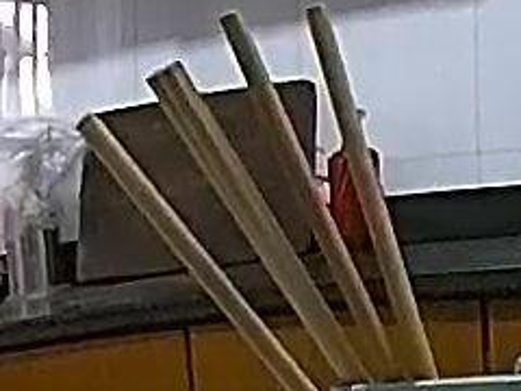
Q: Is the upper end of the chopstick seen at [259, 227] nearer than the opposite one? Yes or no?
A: yes
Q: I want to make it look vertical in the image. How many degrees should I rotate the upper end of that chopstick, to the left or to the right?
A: turn it to the right by 32°
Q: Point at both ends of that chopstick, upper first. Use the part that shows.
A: [162, 69] and [359, 386]
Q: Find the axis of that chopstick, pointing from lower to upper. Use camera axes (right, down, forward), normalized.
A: x=-0.53, y=-0.84, z=-0.16
